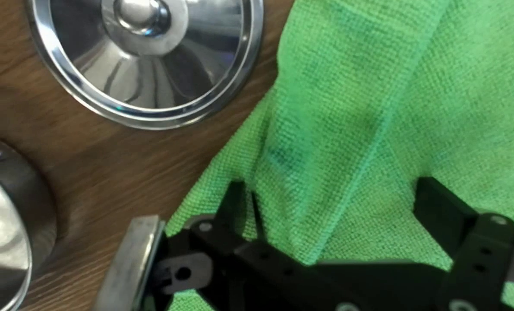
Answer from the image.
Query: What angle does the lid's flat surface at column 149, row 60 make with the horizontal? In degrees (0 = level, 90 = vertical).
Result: 3°.
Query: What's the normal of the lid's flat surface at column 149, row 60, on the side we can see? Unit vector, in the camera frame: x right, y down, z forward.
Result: x=-0.04, y=0.25, z=-0.97
